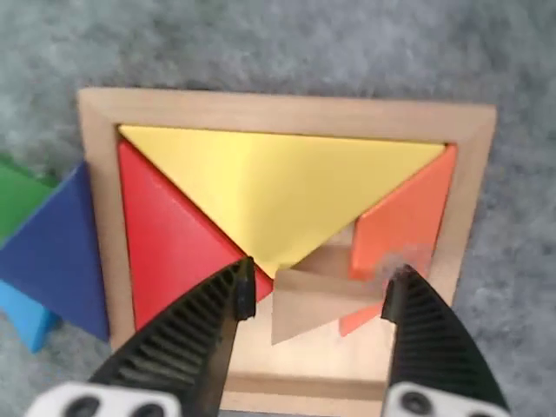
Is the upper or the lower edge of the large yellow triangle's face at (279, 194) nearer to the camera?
The upper edge.
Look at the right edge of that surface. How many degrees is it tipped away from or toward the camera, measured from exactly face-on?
Toward the camera by 5°.
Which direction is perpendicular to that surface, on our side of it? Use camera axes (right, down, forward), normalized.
[-0.09, 0.41, -0.91]
